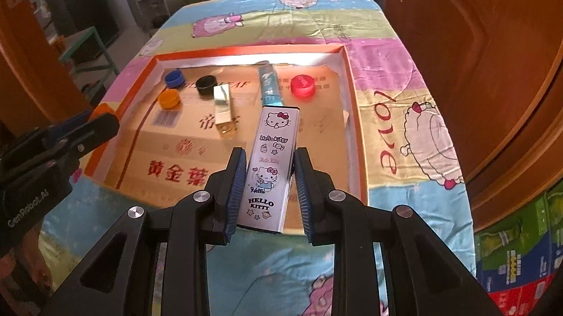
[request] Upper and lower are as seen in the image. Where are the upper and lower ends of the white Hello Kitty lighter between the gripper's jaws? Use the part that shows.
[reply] (281, 104) and (259, 230)
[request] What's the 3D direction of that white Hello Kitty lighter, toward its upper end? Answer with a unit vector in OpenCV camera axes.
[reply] x=0.14, y=-0.93, z=0.34
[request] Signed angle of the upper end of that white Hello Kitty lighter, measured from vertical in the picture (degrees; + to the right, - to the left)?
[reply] 10
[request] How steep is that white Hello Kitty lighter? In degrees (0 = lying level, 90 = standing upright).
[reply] 8 degrees
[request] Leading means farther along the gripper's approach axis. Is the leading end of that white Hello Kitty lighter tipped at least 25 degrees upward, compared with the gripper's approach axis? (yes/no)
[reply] yes
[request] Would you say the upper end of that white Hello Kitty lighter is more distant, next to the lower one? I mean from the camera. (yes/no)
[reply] yes
